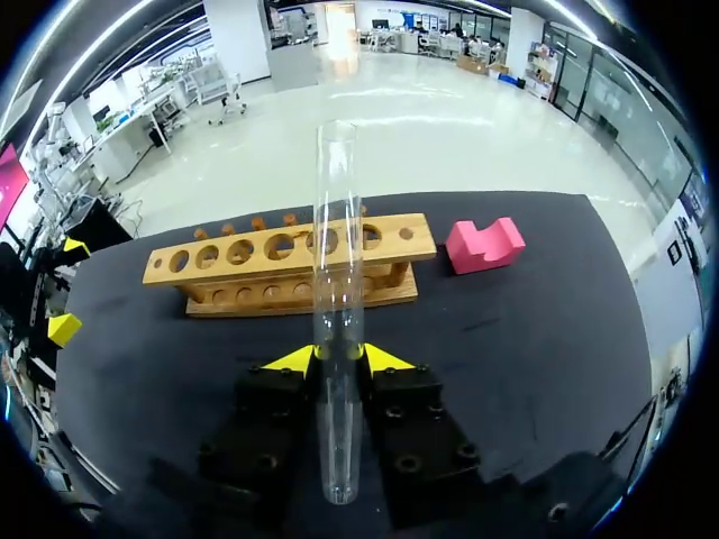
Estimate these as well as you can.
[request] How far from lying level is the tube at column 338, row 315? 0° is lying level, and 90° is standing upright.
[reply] 22 degrees
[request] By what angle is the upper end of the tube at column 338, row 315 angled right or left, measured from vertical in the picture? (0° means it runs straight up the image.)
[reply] 1 degree left
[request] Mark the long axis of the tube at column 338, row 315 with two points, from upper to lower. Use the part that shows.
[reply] column 335, row 121 and column 345, row 503
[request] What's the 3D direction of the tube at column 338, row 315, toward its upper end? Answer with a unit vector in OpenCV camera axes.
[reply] x=-0.03, y=-0.99, z=0.14
